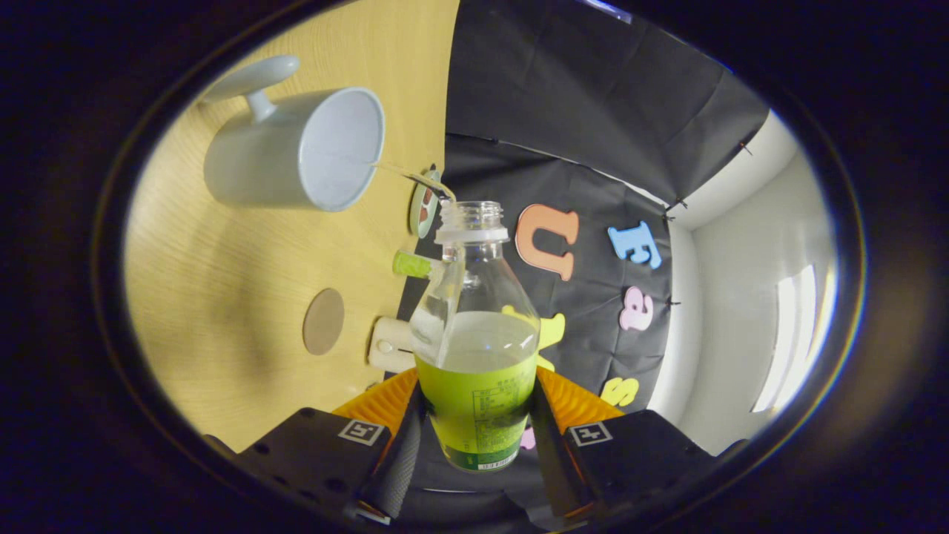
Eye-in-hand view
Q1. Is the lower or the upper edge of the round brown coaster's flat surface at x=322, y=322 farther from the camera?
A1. Lower.

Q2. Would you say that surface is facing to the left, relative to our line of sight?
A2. No.

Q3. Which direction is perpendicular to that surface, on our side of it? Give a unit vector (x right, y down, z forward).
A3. x=0.98, y=0.21, z=0.03

